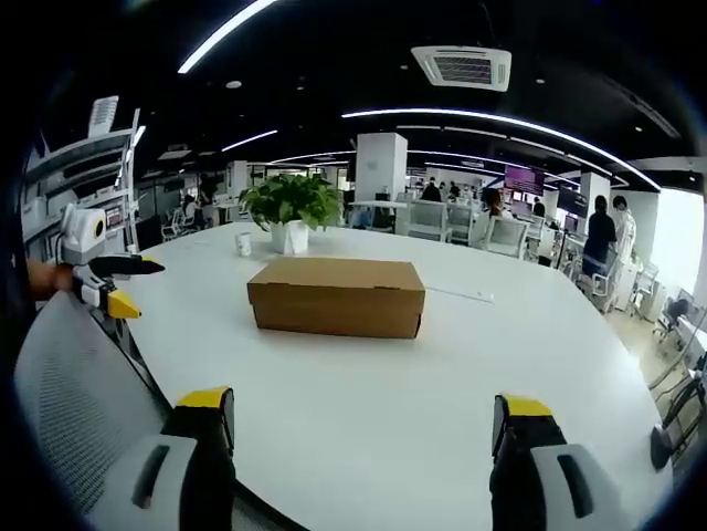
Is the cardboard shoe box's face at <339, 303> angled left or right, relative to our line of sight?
left
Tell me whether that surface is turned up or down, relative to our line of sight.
down
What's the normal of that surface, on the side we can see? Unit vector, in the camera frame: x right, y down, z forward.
(-0.09, 0.35, -0.93)
